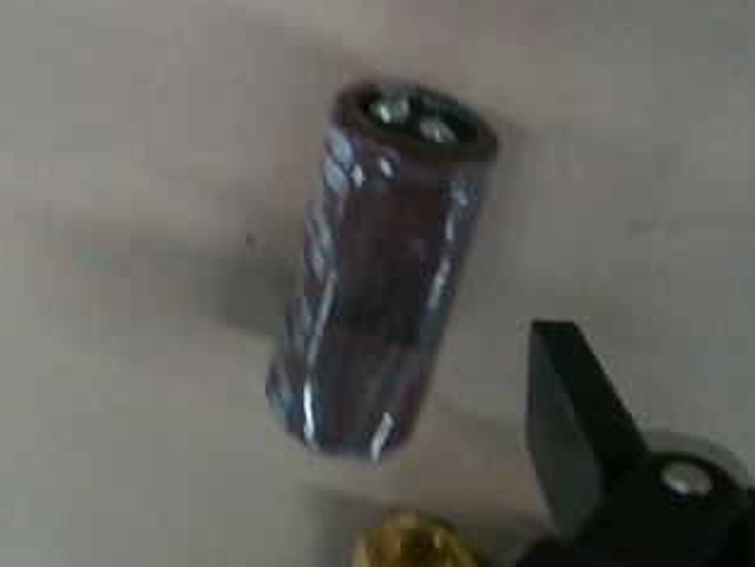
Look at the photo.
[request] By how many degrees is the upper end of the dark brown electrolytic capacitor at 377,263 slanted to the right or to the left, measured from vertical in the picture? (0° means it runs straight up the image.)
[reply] to the right by 14°
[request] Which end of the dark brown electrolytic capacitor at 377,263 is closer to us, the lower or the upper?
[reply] the upper end
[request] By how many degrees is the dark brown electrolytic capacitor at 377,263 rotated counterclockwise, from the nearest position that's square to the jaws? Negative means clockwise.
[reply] -13
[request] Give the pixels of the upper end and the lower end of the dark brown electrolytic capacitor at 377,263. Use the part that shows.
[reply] 421,88 and 329,453
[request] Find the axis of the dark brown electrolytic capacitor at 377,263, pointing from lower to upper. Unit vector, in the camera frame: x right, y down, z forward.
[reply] x=0.22, y=-0.83, z=-0.51
